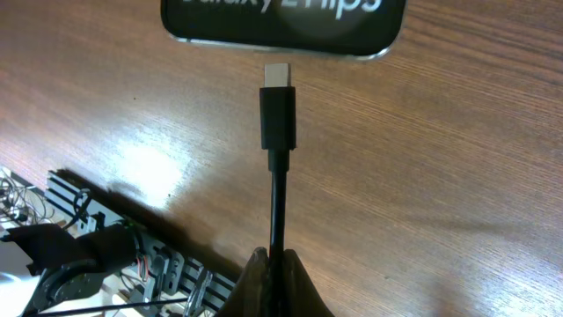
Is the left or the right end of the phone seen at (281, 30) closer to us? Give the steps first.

Ends: right (400, 36); left (162, 24)
Axis, left to right (right, down, forward): (0.94, 0.18, -0.28)
Result: Right.

